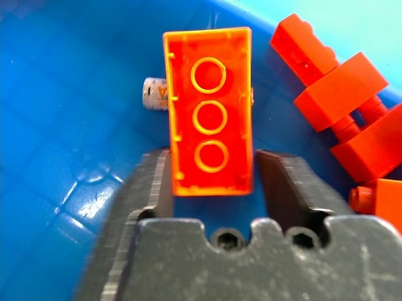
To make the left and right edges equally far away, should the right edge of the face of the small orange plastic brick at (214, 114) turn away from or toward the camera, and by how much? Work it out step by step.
Normal (right, down, forward): (-0.06, 0.10, -0.99)
Result: 0 degrees
